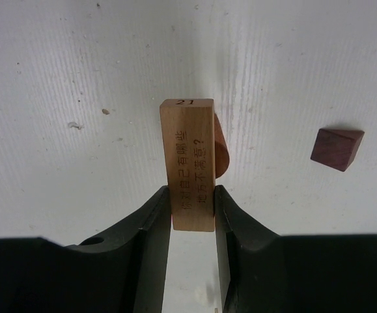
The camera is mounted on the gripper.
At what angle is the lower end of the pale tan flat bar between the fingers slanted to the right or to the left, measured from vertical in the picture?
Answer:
to the right by 4 degrees
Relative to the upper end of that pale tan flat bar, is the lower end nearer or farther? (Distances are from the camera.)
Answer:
farther
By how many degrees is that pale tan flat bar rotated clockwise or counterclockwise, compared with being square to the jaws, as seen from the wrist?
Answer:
counterclockwise by 2 degrees
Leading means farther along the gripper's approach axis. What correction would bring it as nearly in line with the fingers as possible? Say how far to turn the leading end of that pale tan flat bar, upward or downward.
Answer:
turn it downward by 64 degrees
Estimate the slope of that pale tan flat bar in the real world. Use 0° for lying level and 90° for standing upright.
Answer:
4 degrees
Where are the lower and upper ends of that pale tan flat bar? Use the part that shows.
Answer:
(194, 232) and (185, 98)
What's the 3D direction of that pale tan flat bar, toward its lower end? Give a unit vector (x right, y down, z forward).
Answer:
(0.07, 0.91, 0.40)
